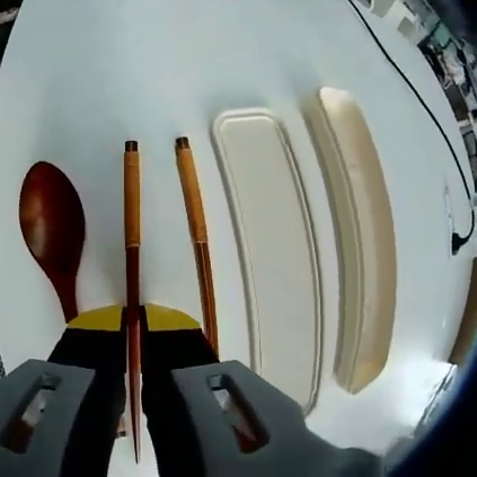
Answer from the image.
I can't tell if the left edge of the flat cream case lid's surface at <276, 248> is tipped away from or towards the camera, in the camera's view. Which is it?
towards the camera
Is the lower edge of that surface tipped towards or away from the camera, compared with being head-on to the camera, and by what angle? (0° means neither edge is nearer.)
2° towards the camera
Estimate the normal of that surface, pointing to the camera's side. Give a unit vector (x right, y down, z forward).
(0.35, -0.06, -0.93)
